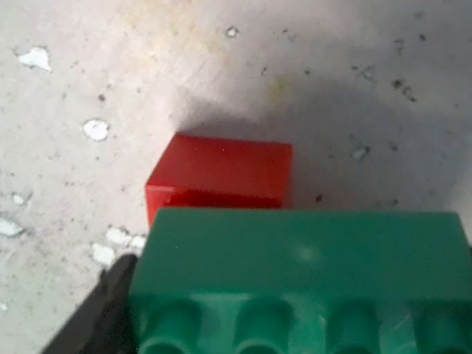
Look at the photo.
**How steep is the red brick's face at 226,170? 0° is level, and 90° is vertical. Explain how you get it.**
Normal (right, down, forward): x=-0.01, y=-0.81, z=-0.59
Up: x=-0.21, y=0.60, z=-0.77
Result: 88 degrees

